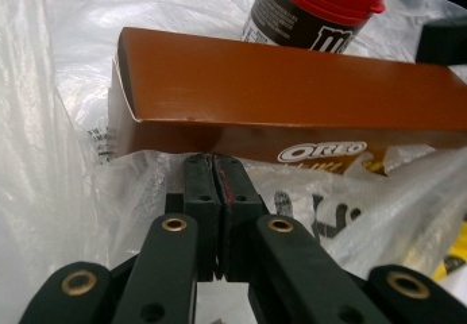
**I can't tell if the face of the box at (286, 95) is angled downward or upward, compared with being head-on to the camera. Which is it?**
upward

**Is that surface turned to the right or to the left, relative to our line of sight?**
to the right

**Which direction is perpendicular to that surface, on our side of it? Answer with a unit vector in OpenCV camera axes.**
x=0.38, y=-0.53, z=-0.76

